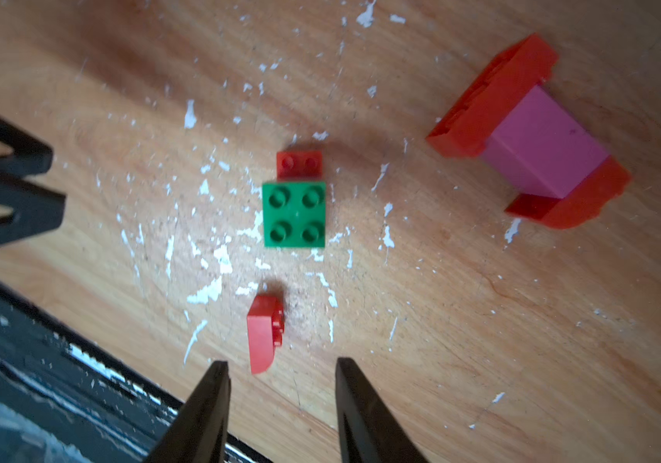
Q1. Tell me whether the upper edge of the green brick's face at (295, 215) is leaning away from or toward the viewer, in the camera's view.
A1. Toward the viewer.

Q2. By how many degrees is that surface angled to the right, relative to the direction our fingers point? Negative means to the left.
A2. -5

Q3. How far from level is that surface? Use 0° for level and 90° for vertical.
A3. 3 degrees.

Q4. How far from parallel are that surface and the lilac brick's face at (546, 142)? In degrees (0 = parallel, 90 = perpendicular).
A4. 3 degrees.

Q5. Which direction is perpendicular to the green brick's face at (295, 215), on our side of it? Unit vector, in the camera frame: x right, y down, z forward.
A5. [0.08, 0.28, -0.96]

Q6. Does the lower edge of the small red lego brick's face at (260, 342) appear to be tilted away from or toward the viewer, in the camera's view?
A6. Away from the viewer.

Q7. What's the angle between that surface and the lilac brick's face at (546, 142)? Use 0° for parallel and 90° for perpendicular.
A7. 1 degree.

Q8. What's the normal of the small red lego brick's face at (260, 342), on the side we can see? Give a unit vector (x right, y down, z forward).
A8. [0.07, 0.23, -0.97]

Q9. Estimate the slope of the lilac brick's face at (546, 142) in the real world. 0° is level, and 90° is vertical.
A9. 0 degrees.

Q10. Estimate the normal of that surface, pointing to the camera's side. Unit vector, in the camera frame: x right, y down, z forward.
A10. [0.06, 0.23, -0.97]

